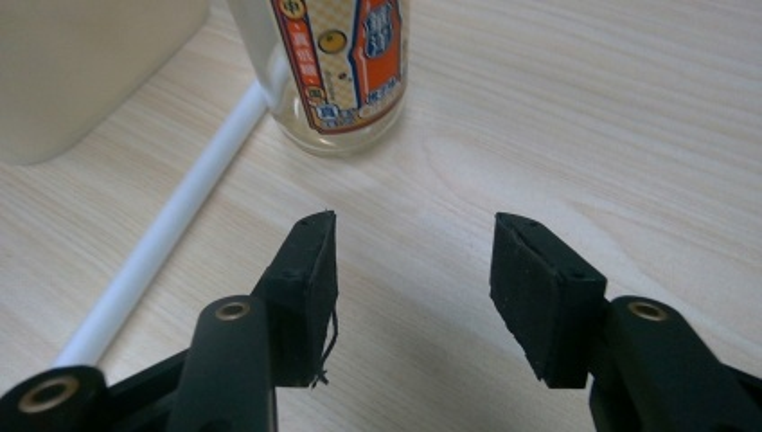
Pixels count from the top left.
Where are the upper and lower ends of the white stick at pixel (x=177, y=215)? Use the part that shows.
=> (x=264, y=87) and (x=70, y=371)
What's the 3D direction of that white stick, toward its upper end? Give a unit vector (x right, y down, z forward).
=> (0.35, -0.83, 0.43)
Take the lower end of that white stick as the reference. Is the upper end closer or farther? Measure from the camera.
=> farther
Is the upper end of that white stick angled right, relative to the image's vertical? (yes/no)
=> yes
